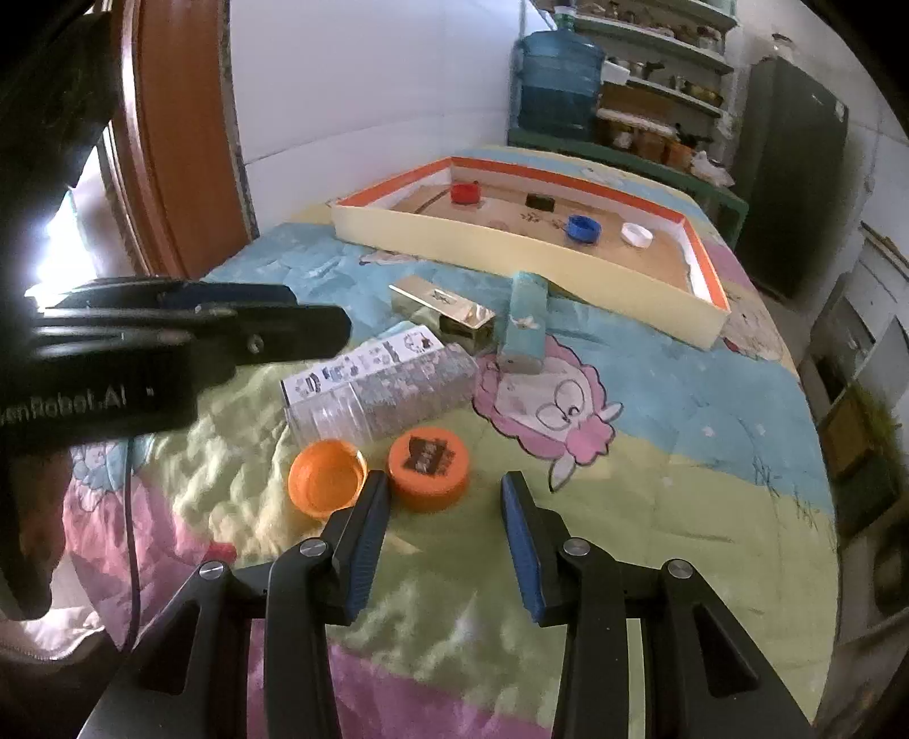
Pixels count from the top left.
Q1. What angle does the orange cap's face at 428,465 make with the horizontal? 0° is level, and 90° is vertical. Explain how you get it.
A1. Normal (right, down, forward): x=0.01, y=-0.71, z=-0.70
Up: x=0.03, y=-0.70, z=-0.71
Result: 1 deg

